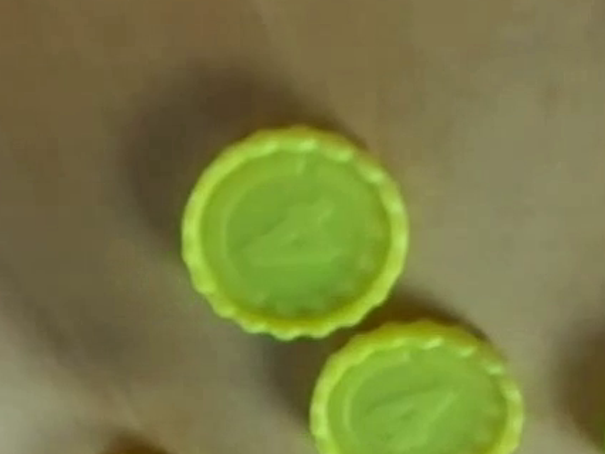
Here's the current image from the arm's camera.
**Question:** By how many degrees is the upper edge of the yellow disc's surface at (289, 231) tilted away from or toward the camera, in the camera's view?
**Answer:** Toward by 25°

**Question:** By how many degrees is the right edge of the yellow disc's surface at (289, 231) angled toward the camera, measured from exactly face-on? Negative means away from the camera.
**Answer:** 4

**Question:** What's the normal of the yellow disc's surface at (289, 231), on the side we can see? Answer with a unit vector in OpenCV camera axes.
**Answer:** (-0.05, 0.42, -0.91)

